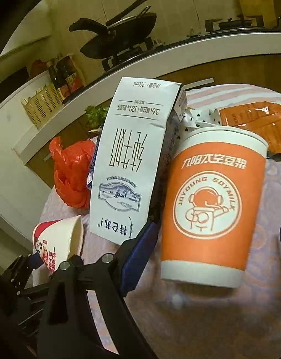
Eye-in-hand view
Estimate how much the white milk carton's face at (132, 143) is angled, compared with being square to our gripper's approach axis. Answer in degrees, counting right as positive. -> 4
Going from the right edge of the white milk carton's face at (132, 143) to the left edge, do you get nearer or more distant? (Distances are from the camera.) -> more distant
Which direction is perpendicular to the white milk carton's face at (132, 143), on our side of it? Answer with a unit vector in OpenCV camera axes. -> [-0.39, 0.09, -0.92]
